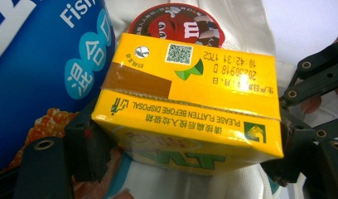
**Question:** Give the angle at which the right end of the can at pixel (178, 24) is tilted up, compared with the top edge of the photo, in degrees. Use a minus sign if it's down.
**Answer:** -7

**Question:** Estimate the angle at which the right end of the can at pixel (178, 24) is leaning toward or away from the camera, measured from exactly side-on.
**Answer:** 3° toward the camera

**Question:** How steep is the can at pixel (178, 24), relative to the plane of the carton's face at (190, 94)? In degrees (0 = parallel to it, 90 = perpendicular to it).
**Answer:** 1°

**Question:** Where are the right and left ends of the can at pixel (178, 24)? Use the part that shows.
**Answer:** (227, 30) and (129, 19)

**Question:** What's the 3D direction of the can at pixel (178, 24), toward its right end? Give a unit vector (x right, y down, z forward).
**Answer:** x=0.99, y=0.15, z=-0.04

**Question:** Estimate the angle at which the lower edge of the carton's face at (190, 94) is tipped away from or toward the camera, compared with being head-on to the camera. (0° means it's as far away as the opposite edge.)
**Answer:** 25° toward the camera

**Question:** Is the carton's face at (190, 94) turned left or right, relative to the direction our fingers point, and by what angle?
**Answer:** 2° left

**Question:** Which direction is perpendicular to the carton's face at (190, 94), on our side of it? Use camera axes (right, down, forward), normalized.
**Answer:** x=0.01, y=-0.39, z=-0.92

